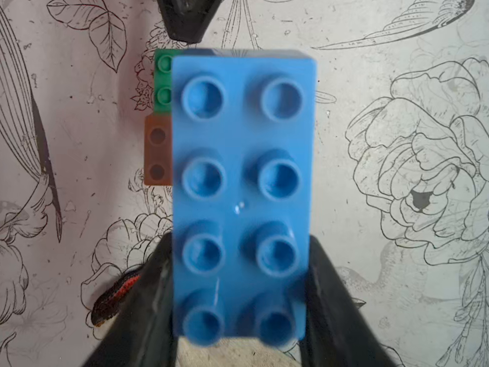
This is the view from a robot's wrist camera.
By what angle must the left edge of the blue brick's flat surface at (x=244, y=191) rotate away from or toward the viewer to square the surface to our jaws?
turn it toward the viewer by 1°
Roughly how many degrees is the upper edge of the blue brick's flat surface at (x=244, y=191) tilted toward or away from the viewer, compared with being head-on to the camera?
toward by 25°
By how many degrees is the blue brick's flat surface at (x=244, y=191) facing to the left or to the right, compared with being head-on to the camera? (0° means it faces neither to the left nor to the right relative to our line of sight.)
0°
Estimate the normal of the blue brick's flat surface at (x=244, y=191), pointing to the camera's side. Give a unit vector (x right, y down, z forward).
[0.00, 0.40, -0.92]
